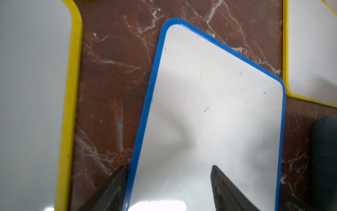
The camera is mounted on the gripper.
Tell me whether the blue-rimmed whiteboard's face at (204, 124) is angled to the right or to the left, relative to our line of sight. right
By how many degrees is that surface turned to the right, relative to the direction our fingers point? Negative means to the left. 25
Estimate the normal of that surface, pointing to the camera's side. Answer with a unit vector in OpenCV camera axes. (0.38, -0.04, -0.92)
